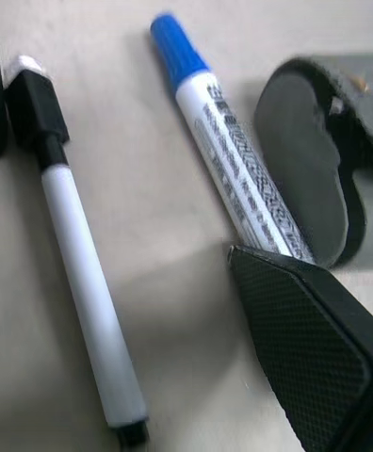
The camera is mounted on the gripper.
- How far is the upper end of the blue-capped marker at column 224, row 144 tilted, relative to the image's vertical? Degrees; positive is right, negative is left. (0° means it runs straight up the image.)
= -27
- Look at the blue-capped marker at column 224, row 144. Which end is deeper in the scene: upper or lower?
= upper
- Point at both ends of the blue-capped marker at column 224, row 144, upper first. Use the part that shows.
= column 158, row 16 and column 287, row 271
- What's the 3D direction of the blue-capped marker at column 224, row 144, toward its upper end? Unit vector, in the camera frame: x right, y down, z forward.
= x=-0.36, y=-0.89, z=0.27
